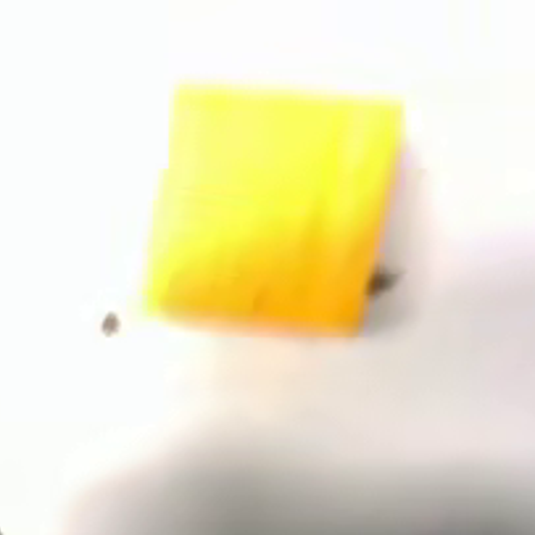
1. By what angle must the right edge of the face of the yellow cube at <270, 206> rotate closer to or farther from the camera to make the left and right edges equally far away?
turn it closer to the camera by 6°
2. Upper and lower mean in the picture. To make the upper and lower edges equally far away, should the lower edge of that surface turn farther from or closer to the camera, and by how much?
turn it farther from the camera by 7°
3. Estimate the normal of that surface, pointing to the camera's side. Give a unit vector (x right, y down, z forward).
[0.10, -0.08, -0.99]
